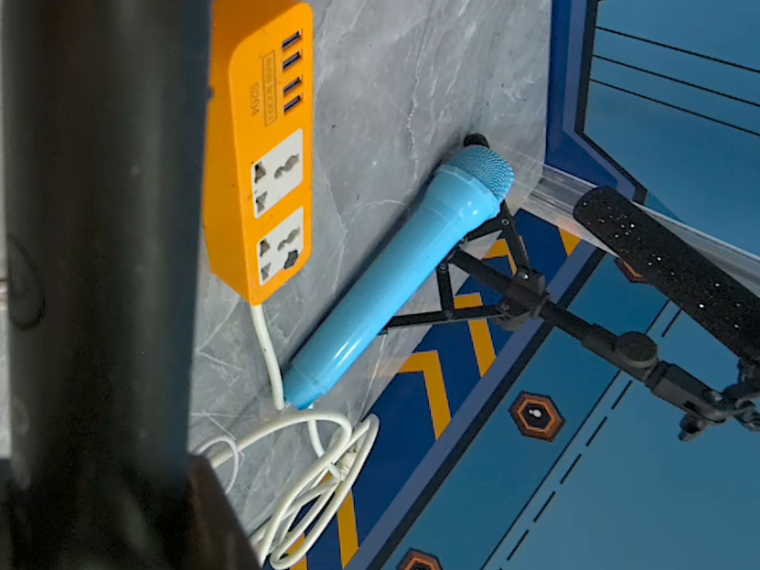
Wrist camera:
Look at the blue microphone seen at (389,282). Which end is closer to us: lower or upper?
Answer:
Lower.
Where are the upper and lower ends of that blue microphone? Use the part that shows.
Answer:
(499,155) and (286,402)
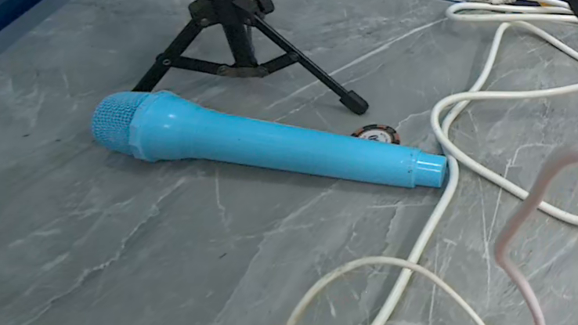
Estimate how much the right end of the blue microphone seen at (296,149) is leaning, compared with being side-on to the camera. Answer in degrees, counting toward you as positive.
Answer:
20
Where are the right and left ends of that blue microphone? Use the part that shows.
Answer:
(446,174) and (92,115)
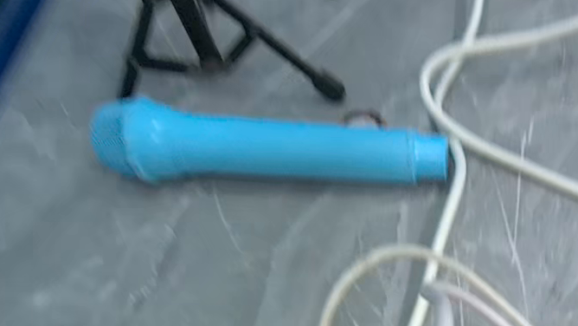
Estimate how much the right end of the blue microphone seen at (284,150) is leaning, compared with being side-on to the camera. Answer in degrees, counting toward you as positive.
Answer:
20
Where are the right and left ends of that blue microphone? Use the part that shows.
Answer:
(448,163) and (91,135)
